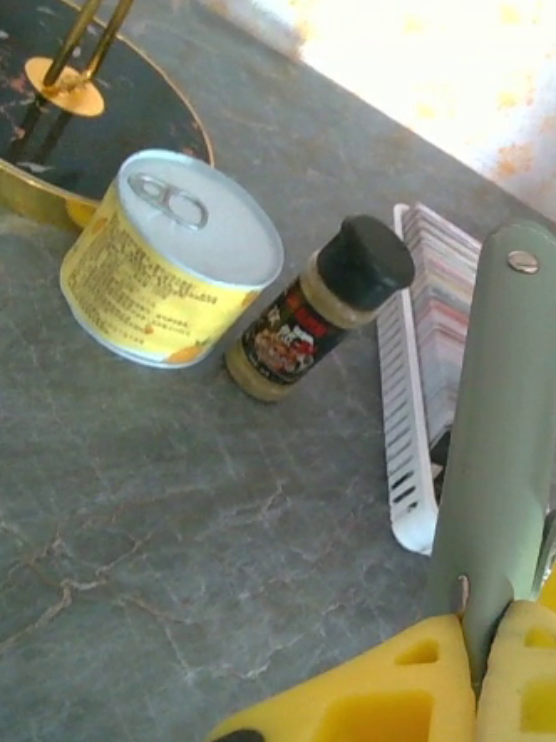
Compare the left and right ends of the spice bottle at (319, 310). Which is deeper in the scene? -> Left.
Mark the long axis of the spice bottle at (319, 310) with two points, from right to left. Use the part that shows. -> (395, 234) and (241, 387)
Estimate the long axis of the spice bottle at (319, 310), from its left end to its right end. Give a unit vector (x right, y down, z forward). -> x=0.55, y=-0.55, z=-0.63
